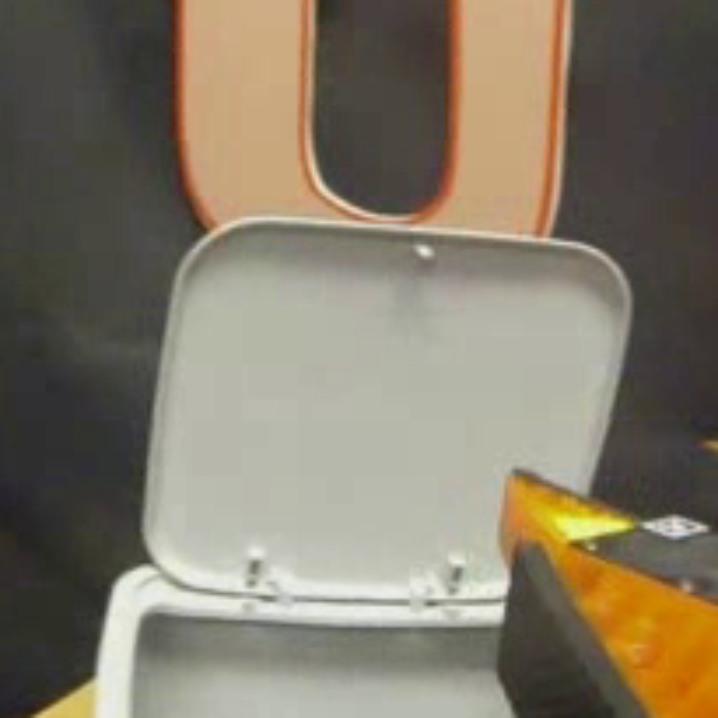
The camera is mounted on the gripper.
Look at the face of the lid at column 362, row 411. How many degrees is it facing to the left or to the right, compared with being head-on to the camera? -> 10° to the right
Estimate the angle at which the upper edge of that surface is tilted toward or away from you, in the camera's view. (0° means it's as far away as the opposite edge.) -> 20° toward me
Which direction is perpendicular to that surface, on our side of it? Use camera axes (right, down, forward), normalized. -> [0.15, 0.29, -0.94]
